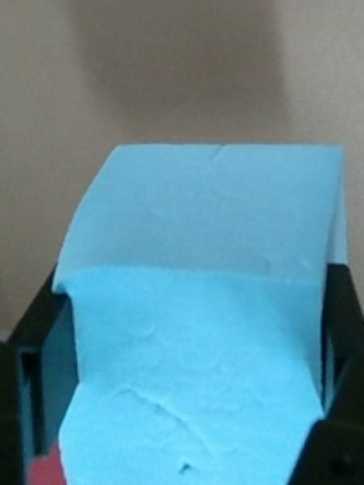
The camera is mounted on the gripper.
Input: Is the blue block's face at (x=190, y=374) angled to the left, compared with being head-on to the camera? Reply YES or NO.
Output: YES
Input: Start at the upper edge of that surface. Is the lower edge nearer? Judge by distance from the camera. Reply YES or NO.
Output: NO
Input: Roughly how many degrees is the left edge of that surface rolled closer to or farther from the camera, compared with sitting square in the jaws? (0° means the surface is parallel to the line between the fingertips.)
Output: 9° farther
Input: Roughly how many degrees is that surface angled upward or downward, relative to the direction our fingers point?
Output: 9° down
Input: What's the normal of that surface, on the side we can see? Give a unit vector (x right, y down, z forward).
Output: [-0.24, 0.47, -0.85]
